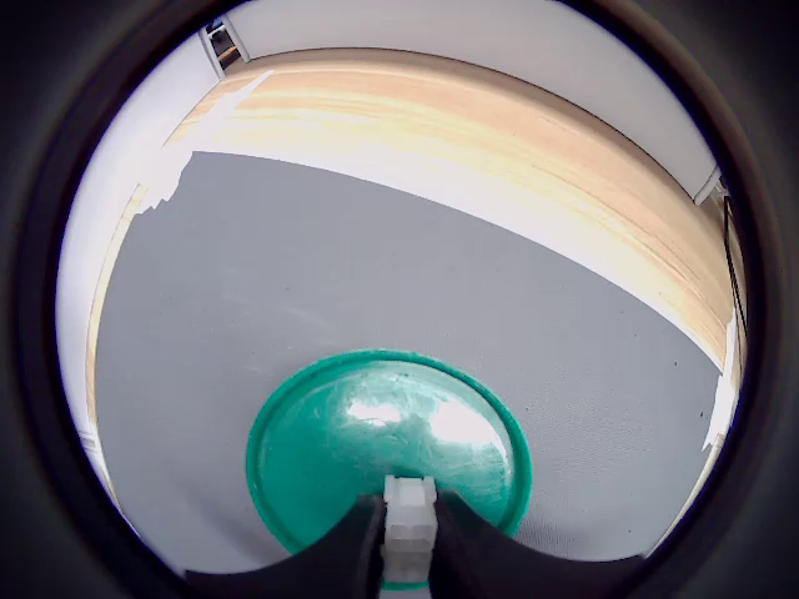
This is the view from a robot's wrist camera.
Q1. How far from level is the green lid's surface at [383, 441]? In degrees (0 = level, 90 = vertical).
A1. 2 degrees

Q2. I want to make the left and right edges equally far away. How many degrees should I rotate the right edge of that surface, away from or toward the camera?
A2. turn it away from the camera by 7 degrees

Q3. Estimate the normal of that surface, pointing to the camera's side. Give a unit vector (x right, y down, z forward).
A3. [-0.08, -0.24, -0.97]

